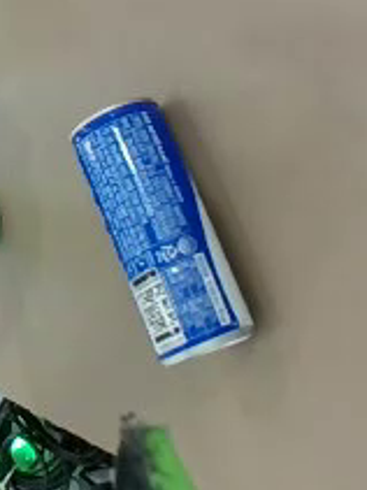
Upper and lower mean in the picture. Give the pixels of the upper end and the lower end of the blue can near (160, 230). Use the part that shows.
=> (107, 108) and (209, 353)
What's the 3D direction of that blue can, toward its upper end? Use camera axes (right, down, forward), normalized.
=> [-0.39, -0.91, 0.16]
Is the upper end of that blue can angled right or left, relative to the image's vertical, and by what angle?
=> 23° left
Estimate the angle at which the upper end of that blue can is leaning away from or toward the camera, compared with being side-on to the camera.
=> 11° away from the camera
